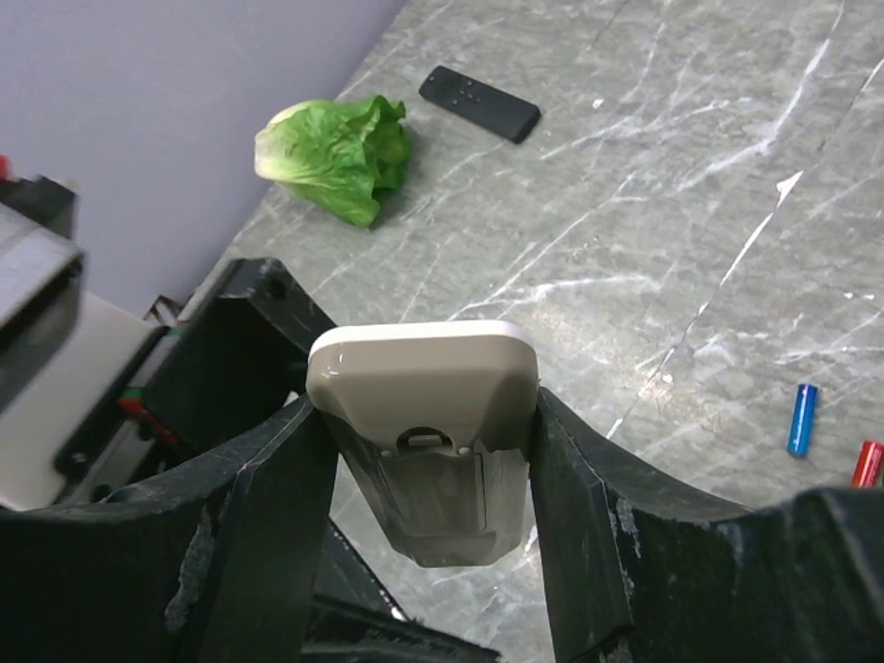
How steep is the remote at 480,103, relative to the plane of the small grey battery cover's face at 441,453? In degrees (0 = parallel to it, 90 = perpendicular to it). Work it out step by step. Ends: left 424,77; right 534,129
Axis, right to left (right, down, forward): (-0.62, -0.55, 0.56)
Other normal: (-0.01, 0.71, -0.70)
Result: 51°
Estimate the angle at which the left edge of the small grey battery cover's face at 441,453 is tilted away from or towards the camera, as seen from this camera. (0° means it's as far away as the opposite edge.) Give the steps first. Normal (right, down, forward): (-0.01, 0.71, -0.70)
Result: 0°
